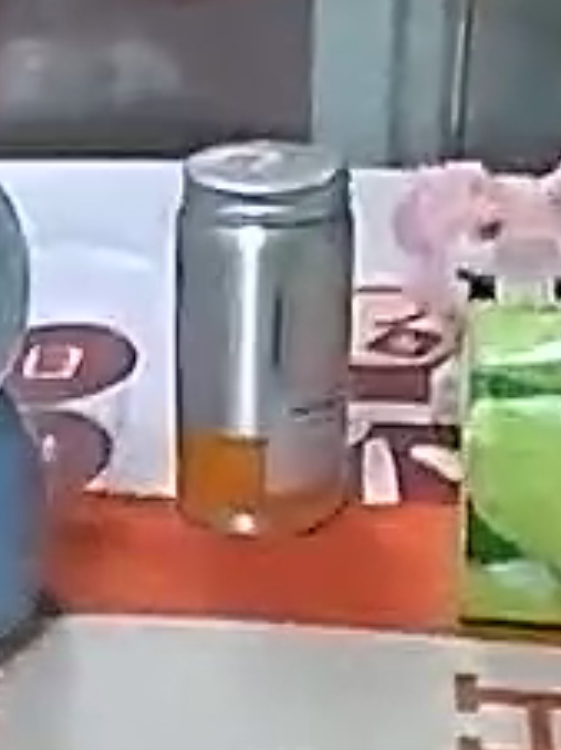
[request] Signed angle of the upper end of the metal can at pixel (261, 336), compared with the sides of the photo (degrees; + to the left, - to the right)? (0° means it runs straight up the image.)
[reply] -1
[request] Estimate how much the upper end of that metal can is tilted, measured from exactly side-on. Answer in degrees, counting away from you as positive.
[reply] -20
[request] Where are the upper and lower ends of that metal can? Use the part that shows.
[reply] (265, 140) and (258, 532)
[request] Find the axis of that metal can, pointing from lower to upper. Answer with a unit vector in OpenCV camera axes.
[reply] x=0.02, y=-0.93, z=-0.36
